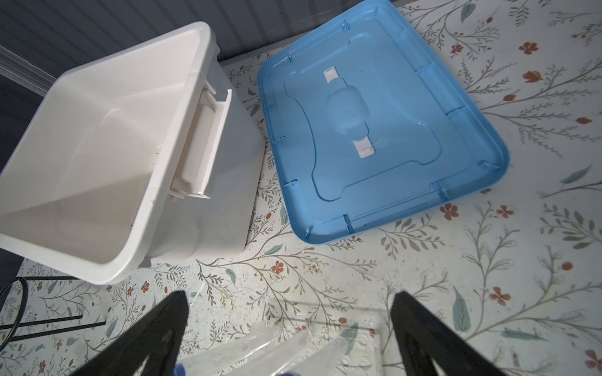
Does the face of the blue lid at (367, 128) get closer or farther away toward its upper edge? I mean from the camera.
farther away

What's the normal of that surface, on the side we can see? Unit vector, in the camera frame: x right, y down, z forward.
(-0.32, -0.32, -0.89)

